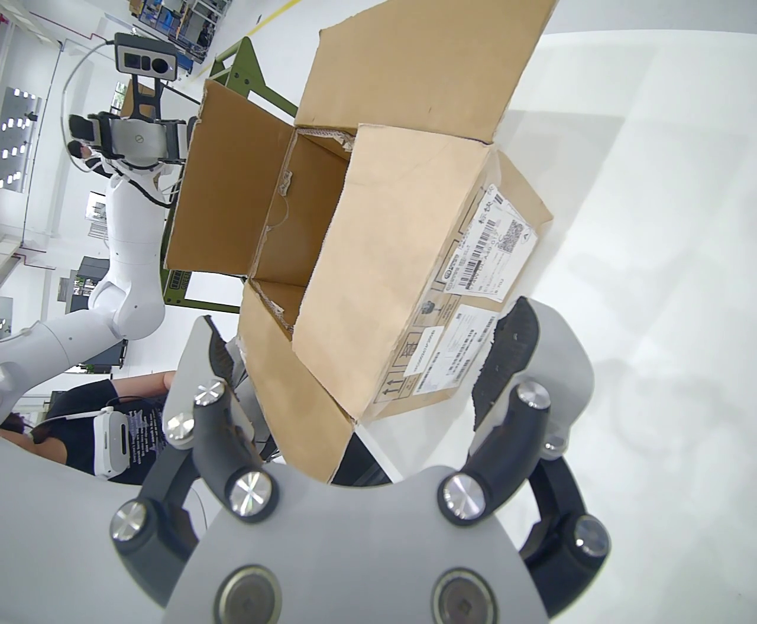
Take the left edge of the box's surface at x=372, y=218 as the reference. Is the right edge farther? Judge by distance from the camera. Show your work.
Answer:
Normal (right, down, forward): [-0.68, -0.06, -0.73]
Result: no
